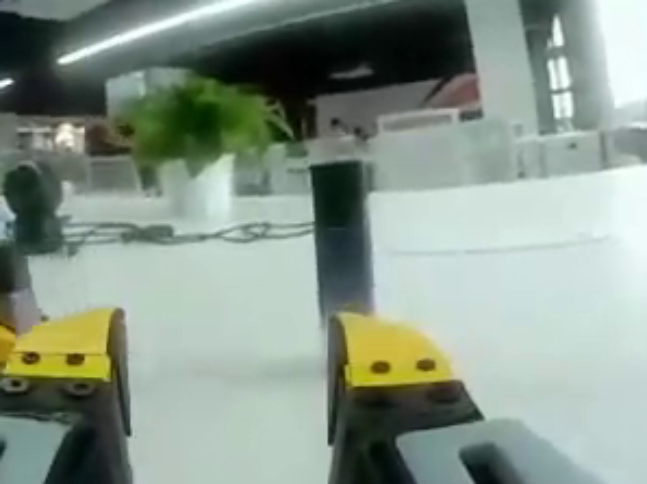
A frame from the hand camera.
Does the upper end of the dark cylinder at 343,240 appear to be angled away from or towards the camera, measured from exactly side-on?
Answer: Towards.
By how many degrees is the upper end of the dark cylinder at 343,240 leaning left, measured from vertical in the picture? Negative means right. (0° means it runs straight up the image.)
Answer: 3
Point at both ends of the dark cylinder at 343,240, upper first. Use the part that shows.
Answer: 337,162 and 346,318
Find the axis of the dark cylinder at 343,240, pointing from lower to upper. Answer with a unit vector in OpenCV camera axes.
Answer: x=-0.07, y=-0.98, z=-0.17
